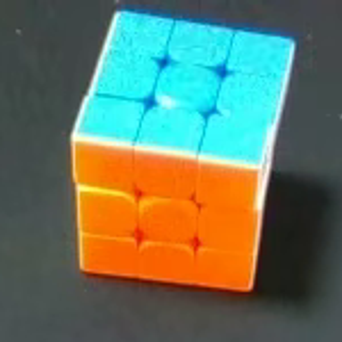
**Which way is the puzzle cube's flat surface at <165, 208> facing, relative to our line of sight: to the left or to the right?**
To the left.

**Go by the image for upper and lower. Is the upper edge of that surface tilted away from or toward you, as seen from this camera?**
Toward me.

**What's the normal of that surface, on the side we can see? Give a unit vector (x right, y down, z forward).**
(-0.14, 0.73, -0.67)

